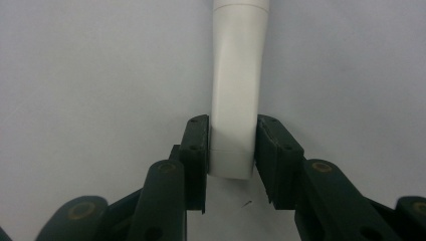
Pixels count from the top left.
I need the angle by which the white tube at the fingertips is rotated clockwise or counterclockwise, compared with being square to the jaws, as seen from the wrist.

1 deg clockwise

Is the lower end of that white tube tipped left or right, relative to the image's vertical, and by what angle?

3 deg left

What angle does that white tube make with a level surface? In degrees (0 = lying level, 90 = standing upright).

7 deg

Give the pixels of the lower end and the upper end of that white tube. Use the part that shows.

[230, 177] and [239, 0]

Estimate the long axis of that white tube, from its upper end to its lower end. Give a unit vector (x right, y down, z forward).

[-0.03, 0.98, 0.20]

